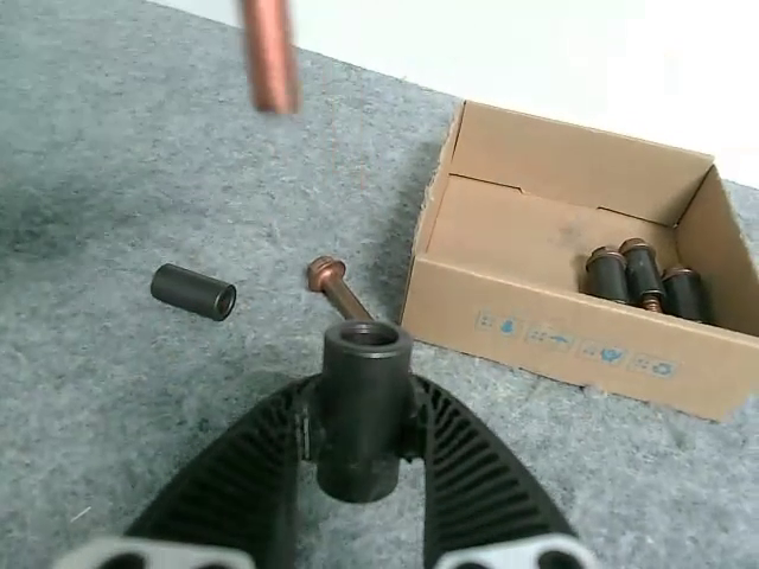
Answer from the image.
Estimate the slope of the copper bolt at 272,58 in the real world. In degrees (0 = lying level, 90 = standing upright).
63 degrees

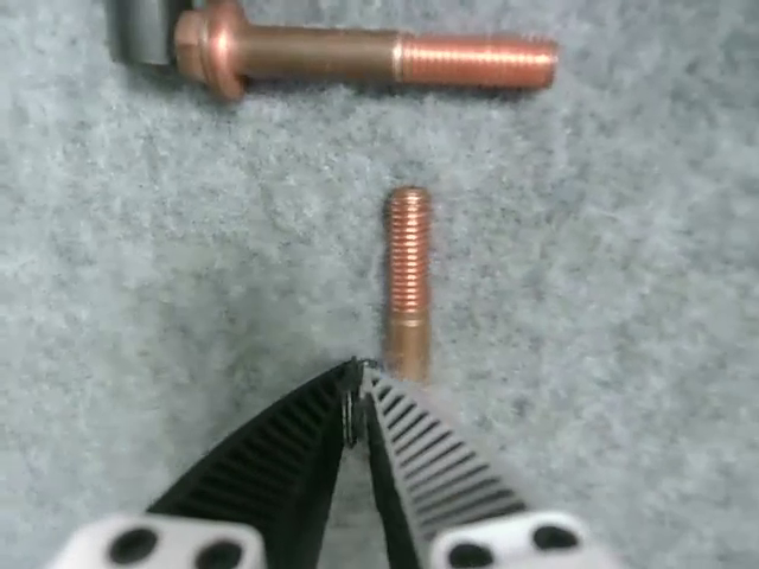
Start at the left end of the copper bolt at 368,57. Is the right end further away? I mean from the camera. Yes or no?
No

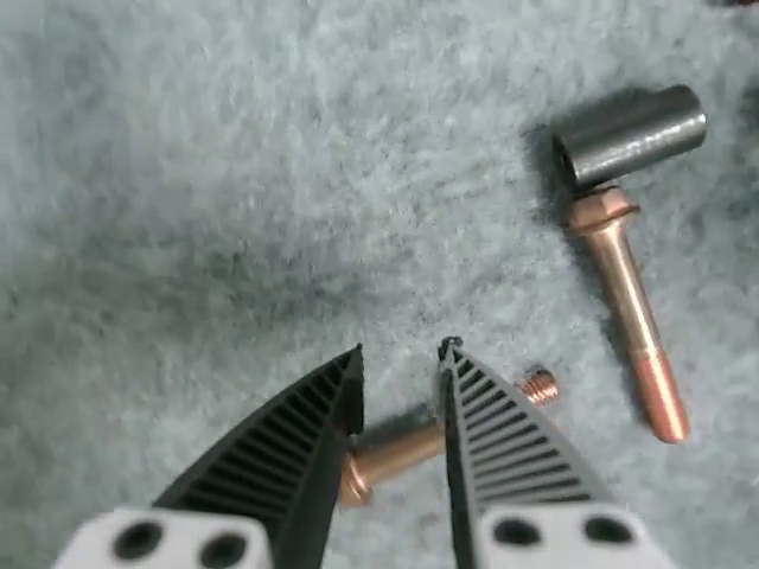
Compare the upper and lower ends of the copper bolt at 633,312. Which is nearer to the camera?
Upper

